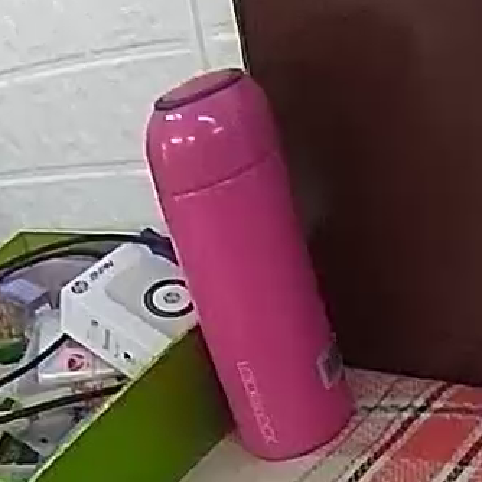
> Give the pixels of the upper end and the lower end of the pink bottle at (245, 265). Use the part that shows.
(192, 78) and (309, 451)
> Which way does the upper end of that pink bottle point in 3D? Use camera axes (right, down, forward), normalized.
[-0.33, -0.89, -0.31]
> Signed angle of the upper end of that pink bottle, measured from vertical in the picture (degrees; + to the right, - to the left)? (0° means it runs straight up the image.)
-17
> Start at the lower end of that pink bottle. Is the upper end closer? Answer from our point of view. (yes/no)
Yes
